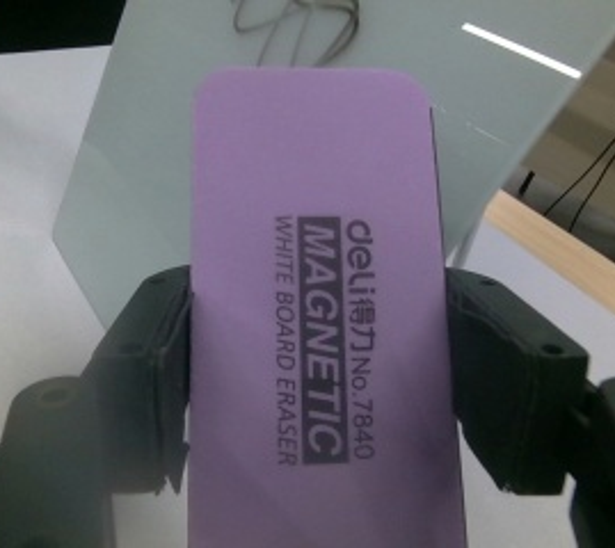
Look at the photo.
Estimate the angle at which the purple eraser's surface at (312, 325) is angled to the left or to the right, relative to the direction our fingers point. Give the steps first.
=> Normal (right, down, forward): x=0.06, y=-0.13, z=-0.99
Fingers: x=-0.07, y=-0.30, z=0.95
Result: 1 degree left.
